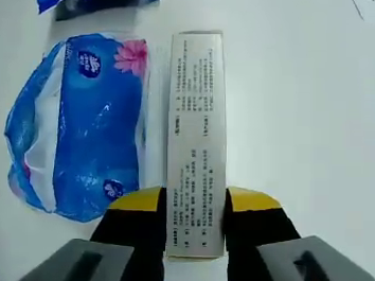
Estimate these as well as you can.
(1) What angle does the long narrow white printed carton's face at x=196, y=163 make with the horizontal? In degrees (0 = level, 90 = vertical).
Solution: 3°
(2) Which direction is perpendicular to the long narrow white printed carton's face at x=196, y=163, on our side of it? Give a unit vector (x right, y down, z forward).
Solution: (-0.02, -0.08, -1.00)
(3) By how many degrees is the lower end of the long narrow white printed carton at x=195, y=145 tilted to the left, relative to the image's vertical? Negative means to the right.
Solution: 1
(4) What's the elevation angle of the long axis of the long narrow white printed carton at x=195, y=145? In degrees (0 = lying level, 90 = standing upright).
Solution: 0°
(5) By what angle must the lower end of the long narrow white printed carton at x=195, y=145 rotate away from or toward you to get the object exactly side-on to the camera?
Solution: turn it 5° away from me
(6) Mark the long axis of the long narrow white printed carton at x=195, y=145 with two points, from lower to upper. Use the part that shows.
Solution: x=193, y=258 and x=197, y=30
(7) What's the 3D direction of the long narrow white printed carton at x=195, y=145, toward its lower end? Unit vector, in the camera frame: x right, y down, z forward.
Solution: (-0.03, 1.00, -0.08)
